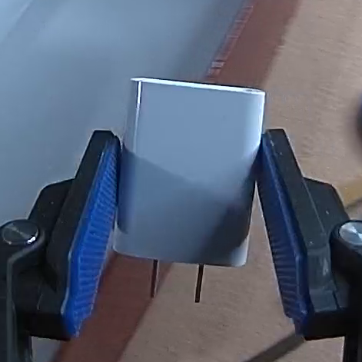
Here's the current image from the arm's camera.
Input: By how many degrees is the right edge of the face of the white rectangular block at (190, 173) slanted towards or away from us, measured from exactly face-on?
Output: 2 degrees towards
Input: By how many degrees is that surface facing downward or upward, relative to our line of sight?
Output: 7 degrees down
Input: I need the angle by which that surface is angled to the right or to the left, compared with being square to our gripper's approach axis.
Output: 3 degrees left
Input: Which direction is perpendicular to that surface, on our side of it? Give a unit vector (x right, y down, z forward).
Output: [-0.06, 0.13, -0.99]
